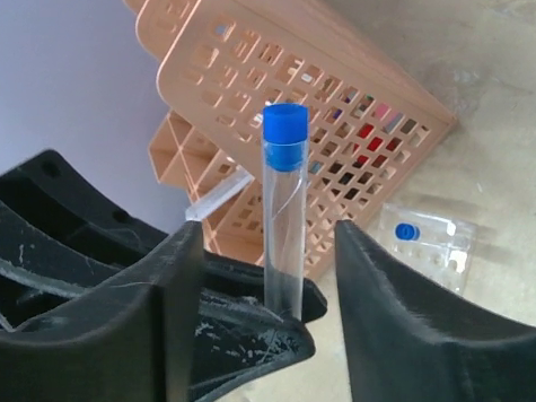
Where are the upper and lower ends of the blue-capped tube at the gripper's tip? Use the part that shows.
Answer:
286,104 and 282,317
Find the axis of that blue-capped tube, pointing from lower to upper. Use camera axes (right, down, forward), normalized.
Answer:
(0.00, -0.87, -0.50)
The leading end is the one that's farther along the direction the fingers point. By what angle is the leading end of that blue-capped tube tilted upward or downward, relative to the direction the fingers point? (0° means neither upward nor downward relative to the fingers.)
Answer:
Upward by 66°.
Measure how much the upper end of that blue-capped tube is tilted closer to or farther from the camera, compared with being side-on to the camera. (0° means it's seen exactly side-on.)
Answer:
Closer to the camera by 32°.
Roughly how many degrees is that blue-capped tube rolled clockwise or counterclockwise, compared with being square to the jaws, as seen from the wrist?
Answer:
0°.
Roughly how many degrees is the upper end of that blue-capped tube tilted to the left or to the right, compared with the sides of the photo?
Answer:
To the right by 1°.
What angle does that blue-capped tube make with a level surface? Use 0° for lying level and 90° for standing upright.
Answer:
30°.
